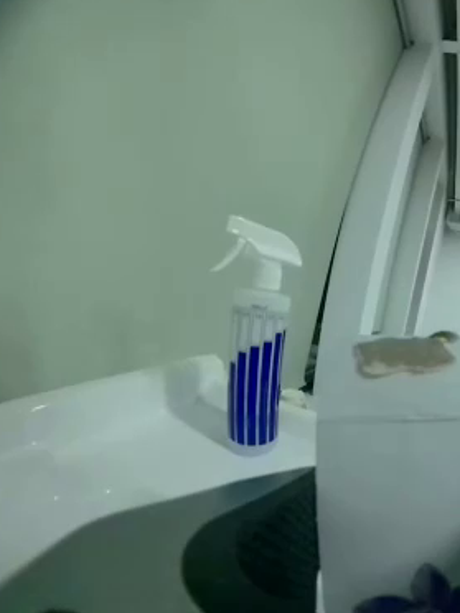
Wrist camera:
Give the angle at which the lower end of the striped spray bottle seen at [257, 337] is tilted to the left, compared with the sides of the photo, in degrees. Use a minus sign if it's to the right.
5
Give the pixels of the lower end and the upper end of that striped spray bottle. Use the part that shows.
[254, 452] and [275, 224]
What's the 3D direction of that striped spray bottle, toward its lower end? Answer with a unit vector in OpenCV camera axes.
[-0.12, 0.99, 0.03]
